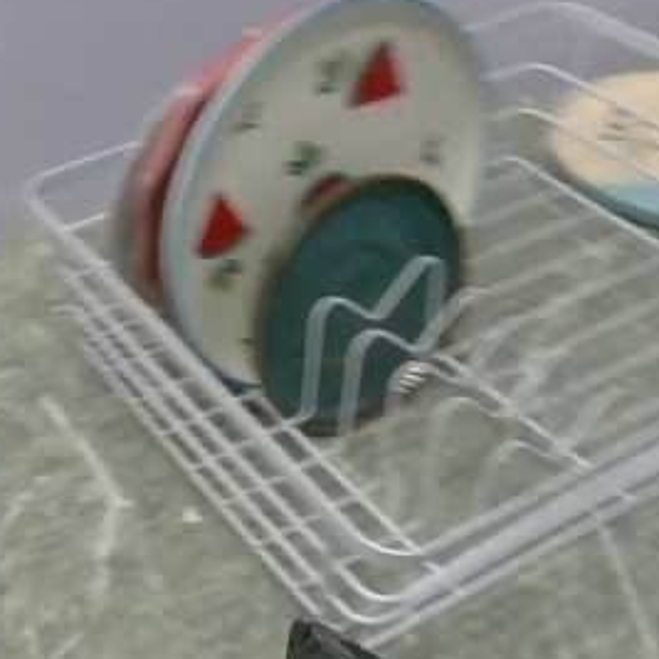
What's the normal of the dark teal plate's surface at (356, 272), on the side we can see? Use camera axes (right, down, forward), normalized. x=0.58, y=0.16, z=-0.80
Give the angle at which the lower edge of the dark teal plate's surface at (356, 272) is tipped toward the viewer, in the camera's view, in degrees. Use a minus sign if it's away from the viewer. -8
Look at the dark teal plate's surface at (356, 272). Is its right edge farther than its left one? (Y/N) Y
